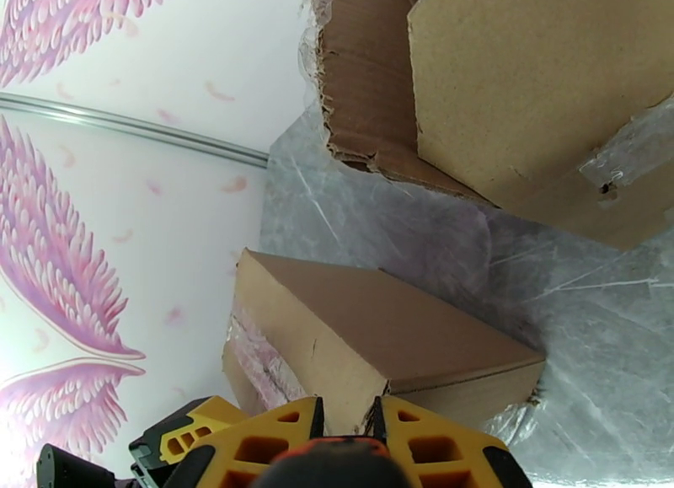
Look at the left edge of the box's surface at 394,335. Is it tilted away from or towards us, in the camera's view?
Towards.
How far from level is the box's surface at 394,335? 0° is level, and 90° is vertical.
90°.
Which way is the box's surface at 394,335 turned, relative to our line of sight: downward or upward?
Up.
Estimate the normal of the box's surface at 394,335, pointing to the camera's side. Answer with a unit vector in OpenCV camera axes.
(0.27, -0.96, -0.12)
